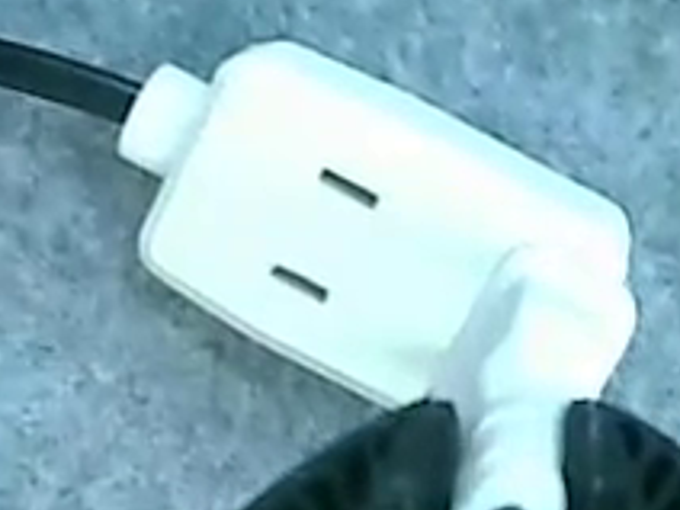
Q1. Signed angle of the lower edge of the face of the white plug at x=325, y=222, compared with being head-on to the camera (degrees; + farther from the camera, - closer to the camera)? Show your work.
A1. Normal (right, down, forward): (-0.25, 0.26, -0.93)
Result: 14

